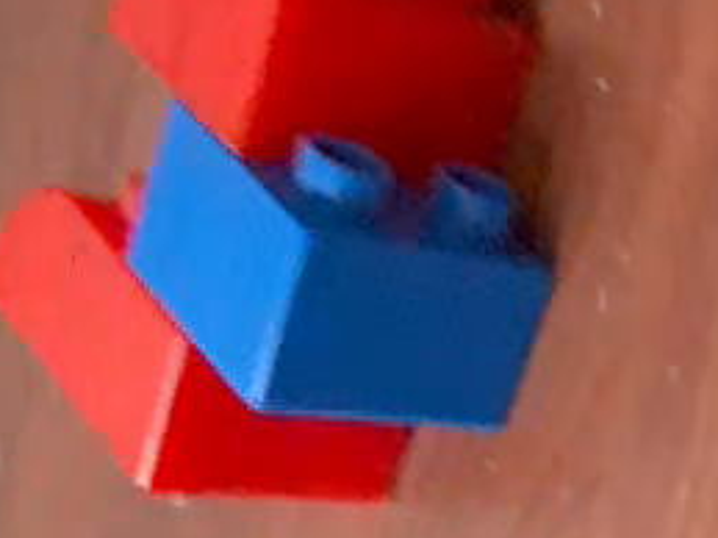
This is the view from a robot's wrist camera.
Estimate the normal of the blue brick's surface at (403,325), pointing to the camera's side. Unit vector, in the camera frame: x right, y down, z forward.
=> [0.26, 0.44, -0.86]
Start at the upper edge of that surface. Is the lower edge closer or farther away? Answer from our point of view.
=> farther away
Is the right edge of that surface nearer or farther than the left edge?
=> farther
